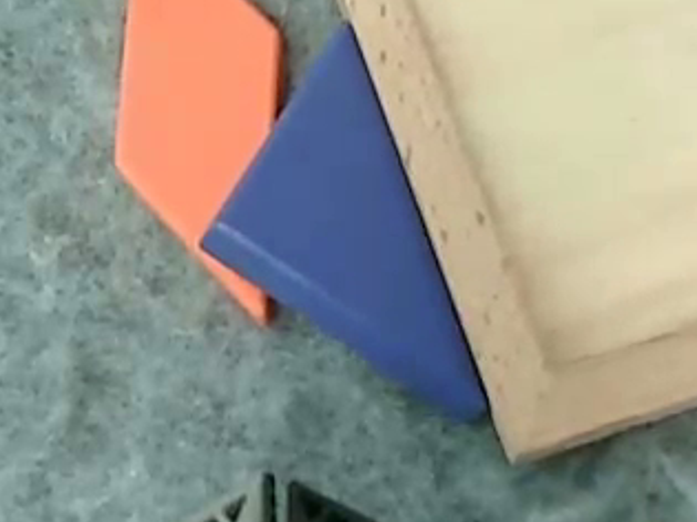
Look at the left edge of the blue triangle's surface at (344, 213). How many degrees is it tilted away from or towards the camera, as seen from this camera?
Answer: away by 1 deg
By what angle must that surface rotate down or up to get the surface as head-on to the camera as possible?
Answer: turn it down by 20 deg
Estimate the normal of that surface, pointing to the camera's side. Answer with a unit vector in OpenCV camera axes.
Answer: (-0.01, -0.30, -0.95)
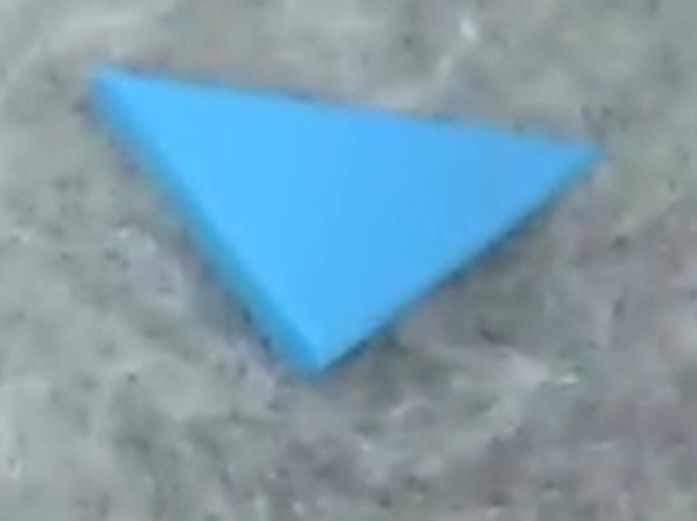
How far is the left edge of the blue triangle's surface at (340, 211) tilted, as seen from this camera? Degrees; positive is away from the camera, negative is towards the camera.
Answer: -16
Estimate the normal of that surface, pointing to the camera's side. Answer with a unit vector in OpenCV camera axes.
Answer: (0.26, -0.26, -0.93)
